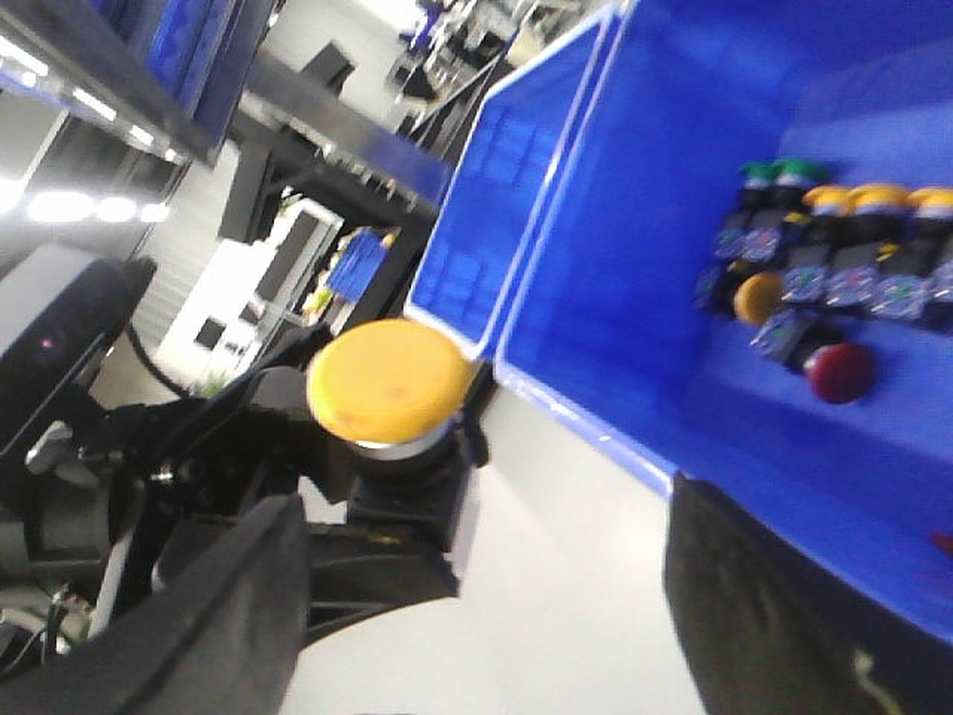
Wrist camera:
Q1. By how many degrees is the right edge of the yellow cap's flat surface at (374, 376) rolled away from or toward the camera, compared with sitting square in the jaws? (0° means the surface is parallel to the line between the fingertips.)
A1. toward by 1°

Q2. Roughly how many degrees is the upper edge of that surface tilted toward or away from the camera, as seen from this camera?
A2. away by 43°

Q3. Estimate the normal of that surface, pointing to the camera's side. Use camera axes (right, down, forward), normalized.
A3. (-0.04, -0.69, -0.72)

